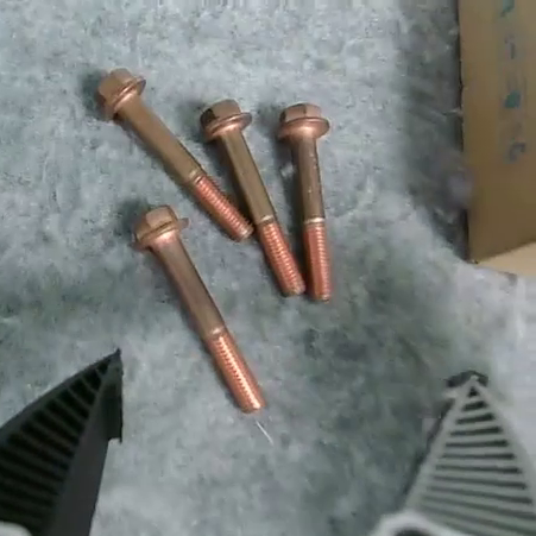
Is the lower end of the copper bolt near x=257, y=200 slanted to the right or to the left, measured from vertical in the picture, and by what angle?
To the right by 22 degrees
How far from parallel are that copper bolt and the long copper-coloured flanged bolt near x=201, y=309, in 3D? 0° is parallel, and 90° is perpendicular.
8 degrees
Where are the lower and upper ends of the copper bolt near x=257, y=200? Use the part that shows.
x=296, y=295 and x=218, y=102
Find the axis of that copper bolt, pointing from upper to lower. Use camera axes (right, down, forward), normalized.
(0.37, 0.93, -0.05)
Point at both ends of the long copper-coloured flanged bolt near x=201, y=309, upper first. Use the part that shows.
x=148, y=211 and x=256, y=410
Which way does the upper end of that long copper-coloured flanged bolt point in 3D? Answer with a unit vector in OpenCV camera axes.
(-0.48, -0.88, 0.00)
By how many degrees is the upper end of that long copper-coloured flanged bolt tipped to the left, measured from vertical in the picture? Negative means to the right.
28
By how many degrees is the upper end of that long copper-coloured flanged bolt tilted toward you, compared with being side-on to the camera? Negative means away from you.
0
